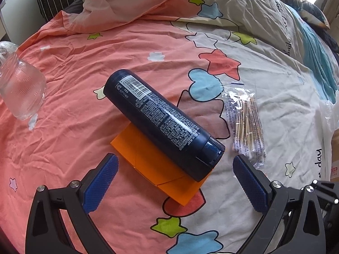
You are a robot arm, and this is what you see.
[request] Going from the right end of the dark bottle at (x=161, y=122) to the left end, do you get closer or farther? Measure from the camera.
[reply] Farther.
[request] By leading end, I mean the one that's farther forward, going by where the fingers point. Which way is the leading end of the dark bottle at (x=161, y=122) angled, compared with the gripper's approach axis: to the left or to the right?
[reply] Left.
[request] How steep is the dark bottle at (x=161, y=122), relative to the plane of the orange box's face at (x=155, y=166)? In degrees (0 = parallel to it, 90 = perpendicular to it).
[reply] 1 degree.
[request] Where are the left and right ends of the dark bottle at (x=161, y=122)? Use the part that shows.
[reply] (x=111, y=74) and (x=213, y=169)
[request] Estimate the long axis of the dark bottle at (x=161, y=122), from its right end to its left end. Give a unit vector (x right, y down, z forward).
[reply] x=-0.73, y=-0.66, z=0.18
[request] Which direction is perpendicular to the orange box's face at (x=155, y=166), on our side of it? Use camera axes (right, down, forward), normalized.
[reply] x=0.06, y=-0.30, z=-0.95
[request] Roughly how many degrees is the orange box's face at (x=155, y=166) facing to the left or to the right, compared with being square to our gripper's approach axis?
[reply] Right by 6 degrees.
